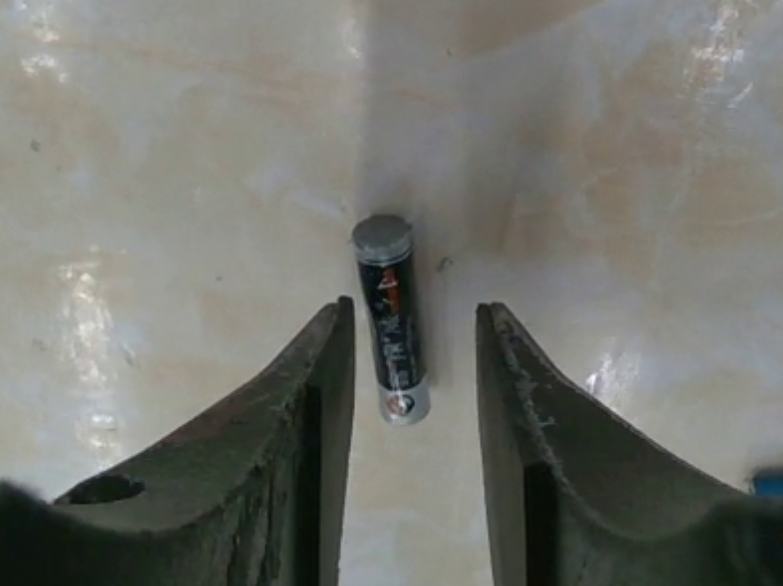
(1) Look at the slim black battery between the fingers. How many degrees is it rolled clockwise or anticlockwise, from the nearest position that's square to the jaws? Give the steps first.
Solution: Ends: upper (378,215); lower (408,424)
Axis, lower to upper (right, down, forward): (-0.12, -0.81, -0.57)
Fingers: (0.03, -0.83, 0.56)
Result: 6 degrees anticlockwise.
